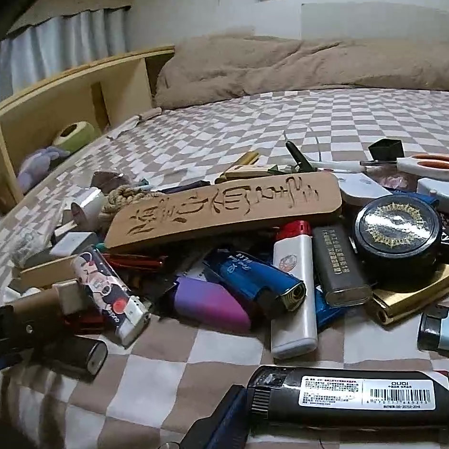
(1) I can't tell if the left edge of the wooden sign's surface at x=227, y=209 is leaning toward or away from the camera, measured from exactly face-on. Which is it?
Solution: away
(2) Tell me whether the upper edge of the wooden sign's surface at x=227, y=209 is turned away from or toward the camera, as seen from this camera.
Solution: away
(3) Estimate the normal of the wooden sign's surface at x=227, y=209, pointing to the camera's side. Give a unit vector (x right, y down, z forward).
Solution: x=-0.27, y=-0.68, z=-0.68
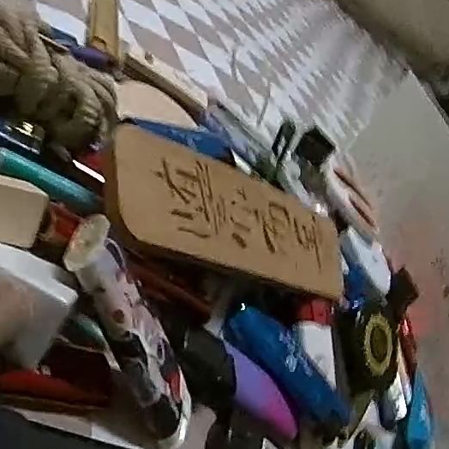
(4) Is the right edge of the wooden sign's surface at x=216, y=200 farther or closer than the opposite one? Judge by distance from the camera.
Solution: farther
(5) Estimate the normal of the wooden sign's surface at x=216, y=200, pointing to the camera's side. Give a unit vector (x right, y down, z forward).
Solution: x=0.77, y=-0.29, z=-0.56
